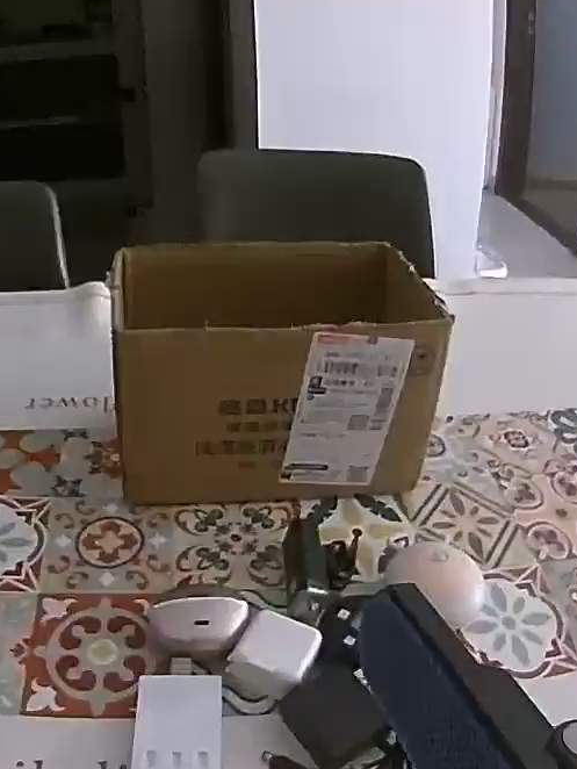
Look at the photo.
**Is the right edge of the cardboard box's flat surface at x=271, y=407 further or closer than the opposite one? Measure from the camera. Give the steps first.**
Normal (right, down, forward): (0.18, 0.55, -0.81)
Result: Further

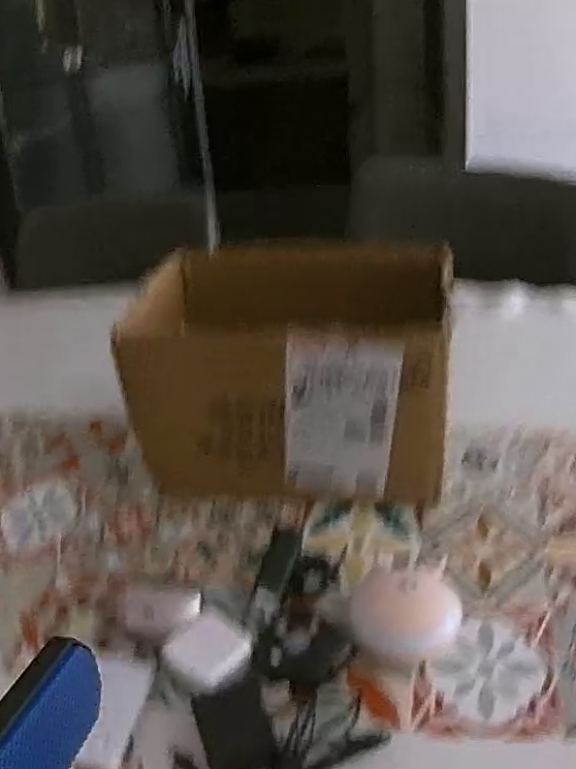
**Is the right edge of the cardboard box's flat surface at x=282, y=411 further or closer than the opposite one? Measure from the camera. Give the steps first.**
Normal (right, down, forward): (-0.19, 0.57, -0.80)
Result: Closer

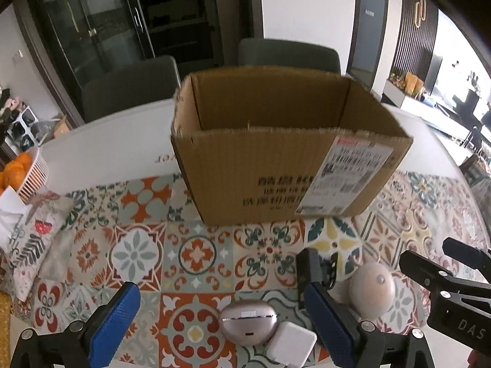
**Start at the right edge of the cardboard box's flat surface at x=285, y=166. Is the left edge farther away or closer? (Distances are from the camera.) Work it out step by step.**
Normal (right, down, forward): (0.09, 0.79, -0.61)
Result: Closer

